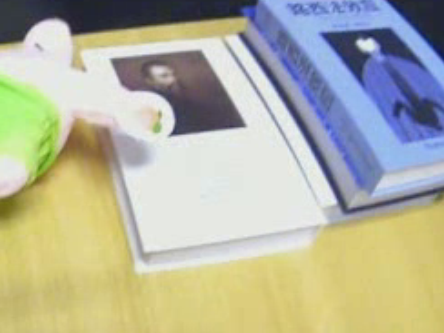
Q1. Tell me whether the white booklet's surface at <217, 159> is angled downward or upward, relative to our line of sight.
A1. Upward

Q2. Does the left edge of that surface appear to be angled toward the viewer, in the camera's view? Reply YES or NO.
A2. YES

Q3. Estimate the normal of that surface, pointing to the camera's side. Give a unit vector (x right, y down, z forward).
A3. (0.20, -0.67, -0.72)

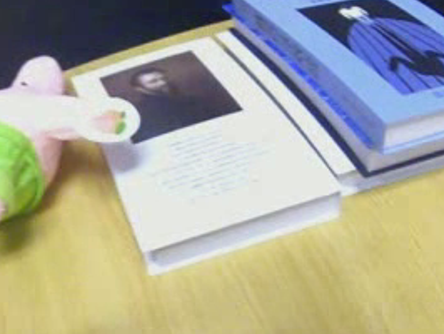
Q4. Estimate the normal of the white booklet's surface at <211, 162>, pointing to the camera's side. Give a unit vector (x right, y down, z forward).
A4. (-0.11, -0.70, -0.71)

